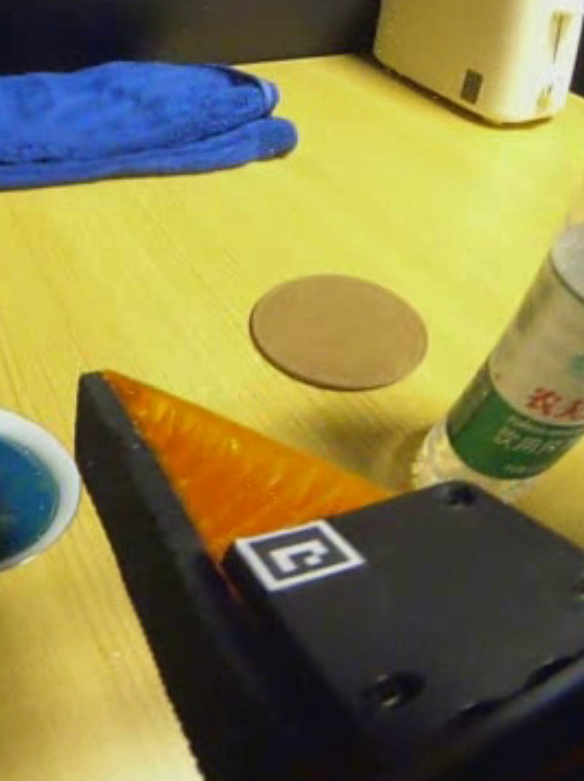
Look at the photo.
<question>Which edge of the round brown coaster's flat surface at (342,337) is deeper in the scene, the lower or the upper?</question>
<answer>upper</answer>
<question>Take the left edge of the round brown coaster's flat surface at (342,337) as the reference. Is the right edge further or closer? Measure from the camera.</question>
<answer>further</answer>
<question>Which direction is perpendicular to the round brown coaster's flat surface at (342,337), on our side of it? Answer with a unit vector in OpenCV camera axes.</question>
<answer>x=0.28, y=-0.64, z=-0.72</answer>
